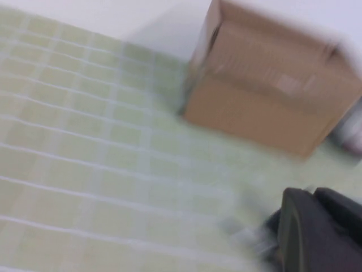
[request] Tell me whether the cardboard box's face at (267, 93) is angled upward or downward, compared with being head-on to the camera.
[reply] down
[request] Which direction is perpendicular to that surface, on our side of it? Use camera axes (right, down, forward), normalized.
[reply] [-0.05, 0.63, -0.77]
